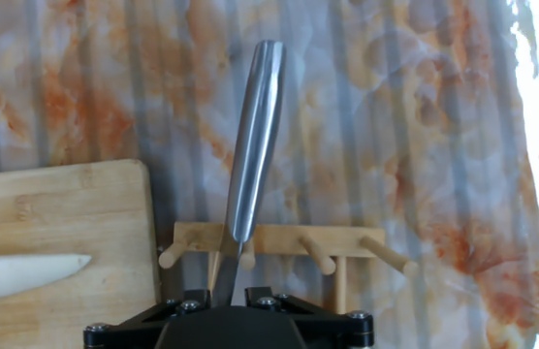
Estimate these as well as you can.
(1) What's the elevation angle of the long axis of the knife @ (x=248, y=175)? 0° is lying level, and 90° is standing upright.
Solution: 1 degree
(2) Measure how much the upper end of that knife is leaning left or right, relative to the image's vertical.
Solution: 11 degrees right
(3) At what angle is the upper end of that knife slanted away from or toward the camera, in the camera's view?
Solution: 1 degree away from the camera
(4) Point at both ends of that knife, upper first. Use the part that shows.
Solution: (x=274, y=41) and (x=222, y=307)
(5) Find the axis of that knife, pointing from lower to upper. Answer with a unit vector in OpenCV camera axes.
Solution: (0.19, -0.98, 0.02)
